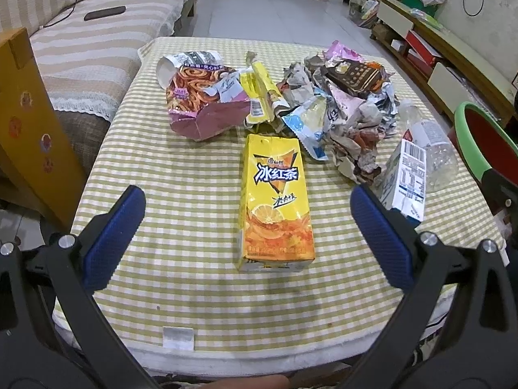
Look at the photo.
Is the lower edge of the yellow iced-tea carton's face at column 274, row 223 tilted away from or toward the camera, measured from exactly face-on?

toward

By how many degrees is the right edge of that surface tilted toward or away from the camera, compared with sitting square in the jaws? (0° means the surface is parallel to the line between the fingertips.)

7 degrees away

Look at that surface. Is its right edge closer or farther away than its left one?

farther away

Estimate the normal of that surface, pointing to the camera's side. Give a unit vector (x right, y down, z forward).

x=0.17, y=-0.57, z=-0.81

